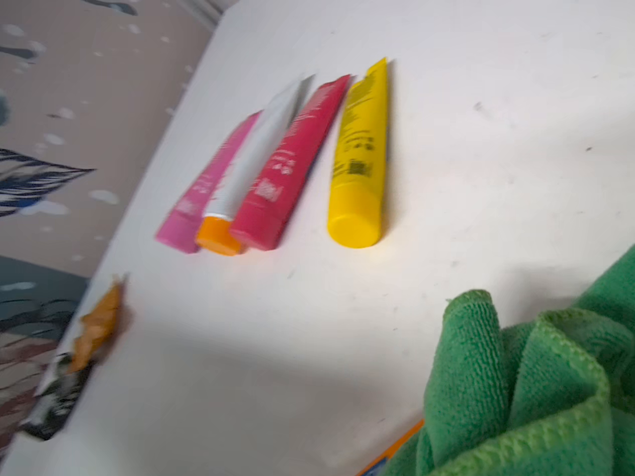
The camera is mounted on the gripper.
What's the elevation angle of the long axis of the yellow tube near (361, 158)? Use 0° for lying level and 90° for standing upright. 8°.
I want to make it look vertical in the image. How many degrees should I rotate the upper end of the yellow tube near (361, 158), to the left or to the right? Turn it left by 5°.
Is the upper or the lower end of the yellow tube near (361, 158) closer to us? Lower.
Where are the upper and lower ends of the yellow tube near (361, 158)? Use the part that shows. (371, 54) and (353, 247)
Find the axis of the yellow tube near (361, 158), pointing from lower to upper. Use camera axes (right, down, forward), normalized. (0.14, -0.81, 0.57)
